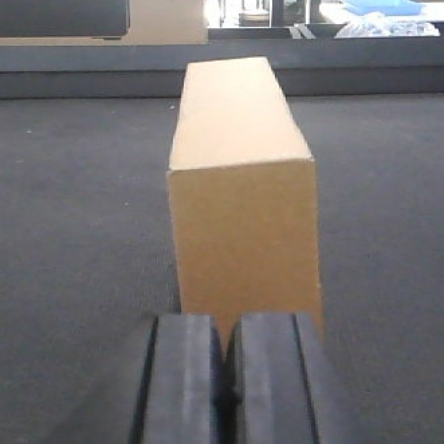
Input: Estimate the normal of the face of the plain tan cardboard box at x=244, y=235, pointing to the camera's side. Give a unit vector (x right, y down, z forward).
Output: [0.03, 0.36, -0.93]
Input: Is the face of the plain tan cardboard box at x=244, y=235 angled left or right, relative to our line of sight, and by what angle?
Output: right by 4°
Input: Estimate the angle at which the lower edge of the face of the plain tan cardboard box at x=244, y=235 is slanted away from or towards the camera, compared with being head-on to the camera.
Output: away from the camera by 22°
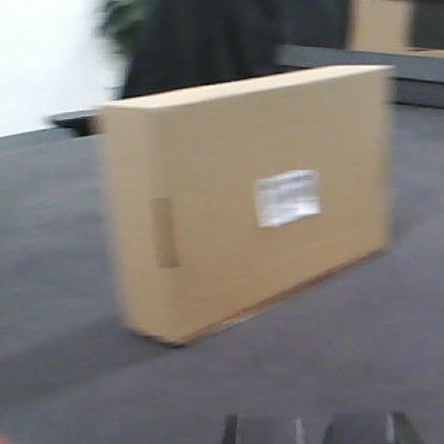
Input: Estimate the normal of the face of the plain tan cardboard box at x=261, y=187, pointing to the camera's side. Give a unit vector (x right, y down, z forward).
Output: [0.67, 0.23, -0.71]
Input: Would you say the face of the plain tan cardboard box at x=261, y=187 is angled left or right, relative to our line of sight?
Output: right
